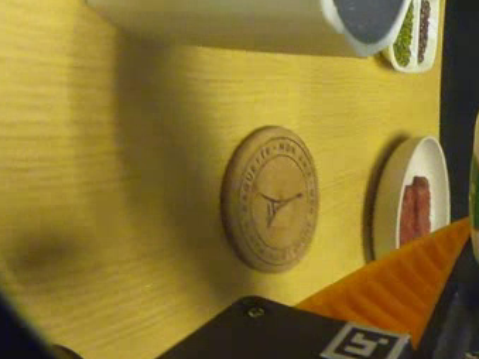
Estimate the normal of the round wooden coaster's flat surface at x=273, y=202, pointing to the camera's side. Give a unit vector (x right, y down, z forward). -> (0.72, 0.09, -0.69)
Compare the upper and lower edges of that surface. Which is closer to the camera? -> the upper edge
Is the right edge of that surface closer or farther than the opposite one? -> farther
